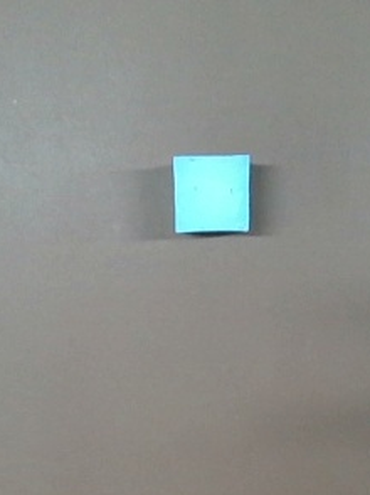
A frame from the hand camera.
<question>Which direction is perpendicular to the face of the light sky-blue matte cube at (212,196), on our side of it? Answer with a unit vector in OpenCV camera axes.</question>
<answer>x=0.01, y=0.03, z=-1.00</answer>
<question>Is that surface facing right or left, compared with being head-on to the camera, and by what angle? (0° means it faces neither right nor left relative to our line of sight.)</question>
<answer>3 deg right</answer>
